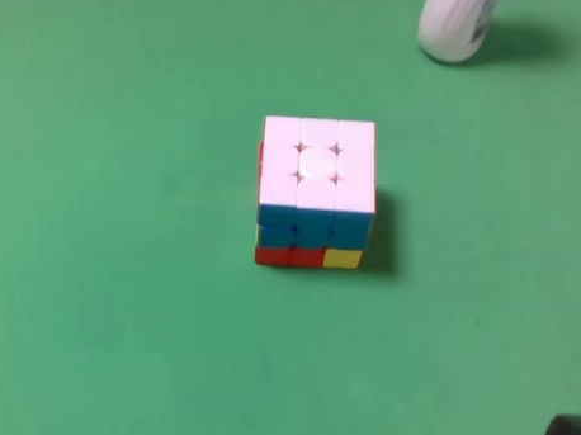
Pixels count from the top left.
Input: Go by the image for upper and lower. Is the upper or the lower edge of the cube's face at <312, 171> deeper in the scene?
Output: upper
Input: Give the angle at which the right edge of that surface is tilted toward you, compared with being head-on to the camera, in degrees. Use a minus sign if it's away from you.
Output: -8
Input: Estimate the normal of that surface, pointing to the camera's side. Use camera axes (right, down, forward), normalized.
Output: x=0.09, y=-0.56, z=-0.83
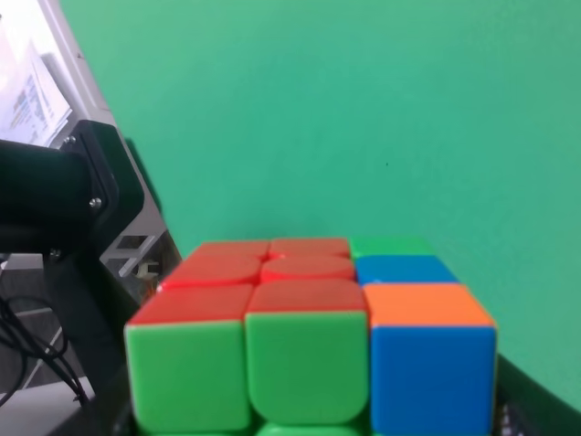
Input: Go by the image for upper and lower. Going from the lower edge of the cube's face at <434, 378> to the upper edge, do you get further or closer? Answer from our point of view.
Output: closer
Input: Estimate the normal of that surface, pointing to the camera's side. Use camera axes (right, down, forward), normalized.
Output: x=-0.05, y=0.17, z=-0.98
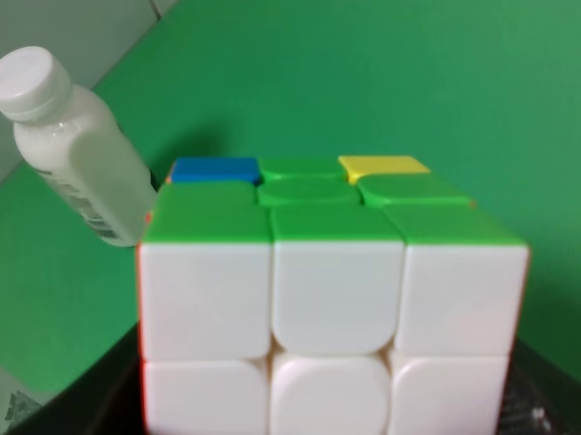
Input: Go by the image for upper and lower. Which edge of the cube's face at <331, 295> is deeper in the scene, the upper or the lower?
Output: lower
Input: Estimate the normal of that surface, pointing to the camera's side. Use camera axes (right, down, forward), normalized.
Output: x=0.08, y=0.37, z=-0.92
